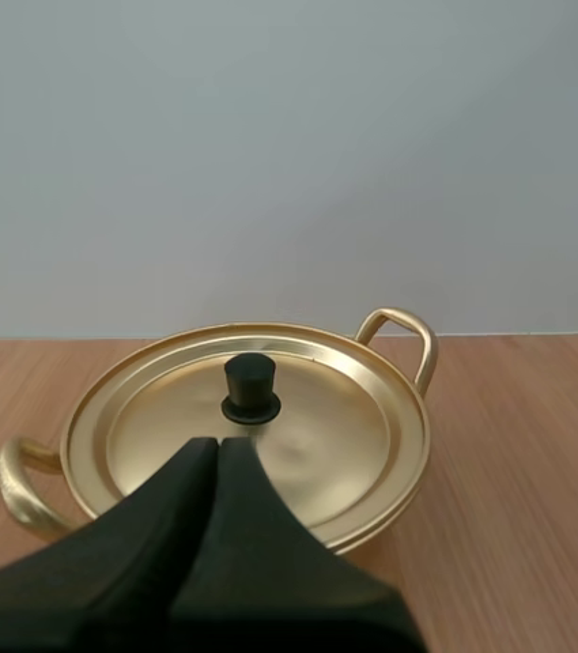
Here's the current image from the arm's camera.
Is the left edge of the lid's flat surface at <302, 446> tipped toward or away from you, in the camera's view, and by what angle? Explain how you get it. Normal (right, down, forward): (0.00, -0.88, -0.47)
Result: 2° toward
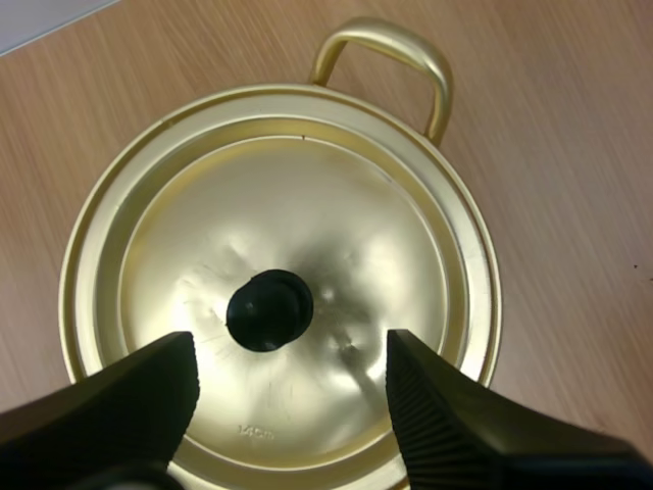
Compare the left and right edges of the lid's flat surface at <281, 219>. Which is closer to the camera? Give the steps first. Normal (right, down, forward): (-0.09, -0.08, -0.99)
Result: right
